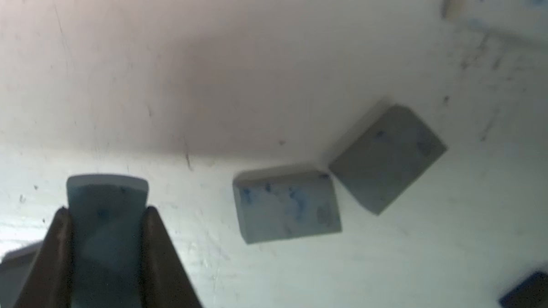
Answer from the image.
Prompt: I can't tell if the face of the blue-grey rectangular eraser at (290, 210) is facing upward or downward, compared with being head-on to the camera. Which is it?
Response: down

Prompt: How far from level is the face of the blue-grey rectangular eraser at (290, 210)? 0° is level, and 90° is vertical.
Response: 1°

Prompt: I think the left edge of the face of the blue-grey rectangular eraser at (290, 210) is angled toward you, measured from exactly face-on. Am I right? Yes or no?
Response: yes

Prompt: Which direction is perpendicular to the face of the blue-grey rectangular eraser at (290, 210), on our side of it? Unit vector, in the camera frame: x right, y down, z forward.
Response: x=0.38, y=0.22, z=-0.90

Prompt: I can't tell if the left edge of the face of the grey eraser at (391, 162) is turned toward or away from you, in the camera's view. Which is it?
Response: toward

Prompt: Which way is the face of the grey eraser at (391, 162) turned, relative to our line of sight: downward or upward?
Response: down

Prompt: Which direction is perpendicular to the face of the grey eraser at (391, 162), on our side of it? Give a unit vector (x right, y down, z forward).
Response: x=0.35, y=0.21, z=-0.92

